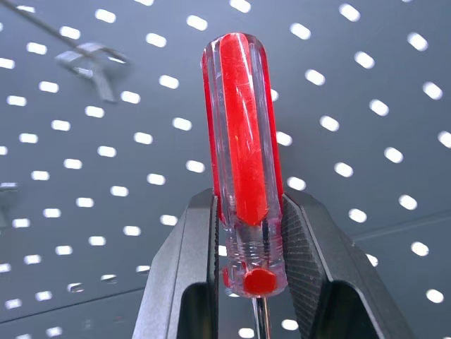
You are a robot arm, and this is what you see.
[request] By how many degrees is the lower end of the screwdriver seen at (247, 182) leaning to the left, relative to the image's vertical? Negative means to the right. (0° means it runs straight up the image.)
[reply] -6
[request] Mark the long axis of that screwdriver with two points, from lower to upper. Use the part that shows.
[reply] (265, 338) and (231, 33)
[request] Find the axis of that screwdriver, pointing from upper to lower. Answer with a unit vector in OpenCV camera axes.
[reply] x=0.11, y=0.99, z=-0.01
